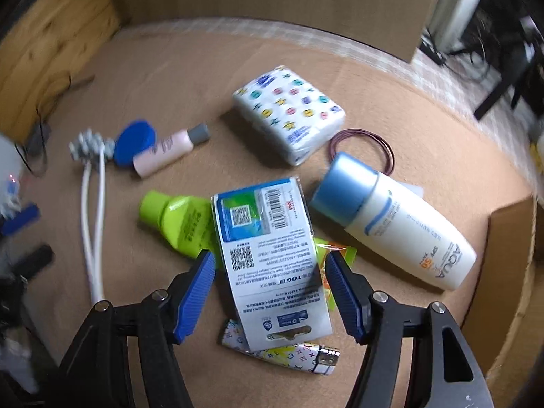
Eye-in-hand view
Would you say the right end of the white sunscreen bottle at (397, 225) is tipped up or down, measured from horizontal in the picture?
down

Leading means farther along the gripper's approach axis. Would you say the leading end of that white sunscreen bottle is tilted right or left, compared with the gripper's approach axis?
left

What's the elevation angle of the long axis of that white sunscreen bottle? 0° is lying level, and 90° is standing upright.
3 deg

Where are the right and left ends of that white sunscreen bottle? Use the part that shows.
(462, 281) and (325, 172)

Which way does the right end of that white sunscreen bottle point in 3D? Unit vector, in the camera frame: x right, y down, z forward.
[0.81, 0.56, -0.14]

